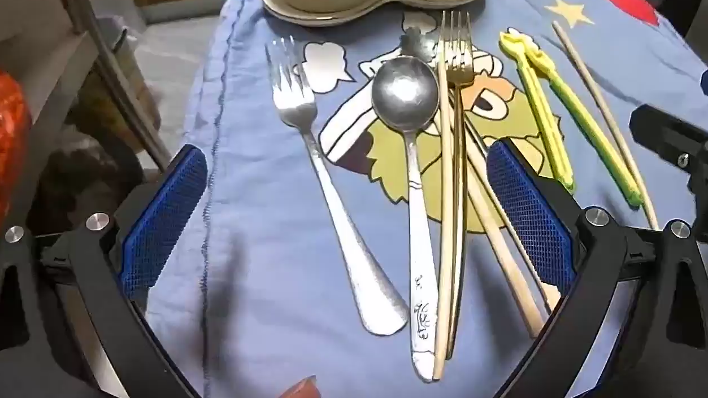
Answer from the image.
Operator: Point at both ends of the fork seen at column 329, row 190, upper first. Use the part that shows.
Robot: column 275, row 39 and column 392, row 334
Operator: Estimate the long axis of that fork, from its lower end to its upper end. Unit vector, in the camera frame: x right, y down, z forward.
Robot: (-0.36, -0.83, 0.42)
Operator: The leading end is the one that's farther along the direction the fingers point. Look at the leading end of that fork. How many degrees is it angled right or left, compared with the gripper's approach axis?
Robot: Left by 21°.
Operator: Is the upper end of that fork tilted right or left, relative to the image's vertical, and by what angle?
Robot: Left by 22°.
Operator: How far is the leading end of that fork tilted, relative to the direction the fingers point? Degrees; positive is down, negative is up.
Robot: -23
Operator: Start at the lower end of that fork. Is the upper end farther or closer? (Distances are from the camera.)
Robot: Farther.
